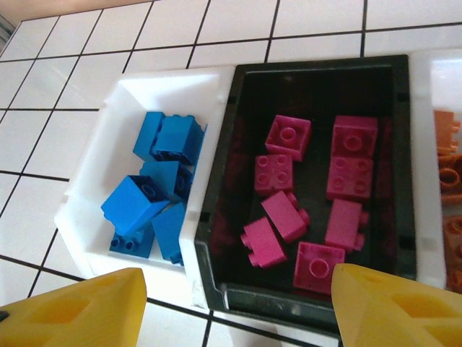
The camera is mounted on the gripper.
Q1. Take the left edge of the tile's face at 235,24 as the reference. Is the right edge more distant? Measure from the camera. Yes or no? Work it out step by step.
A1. Normal (right, down, forward): [-0.29, -0.39, -0.87]
Result: no

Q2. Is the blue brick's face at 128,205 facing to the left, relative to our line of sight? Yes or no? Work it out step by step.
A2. Normal (right, down, forward): [-0.30, -0.01, -0.95]
Result: yes

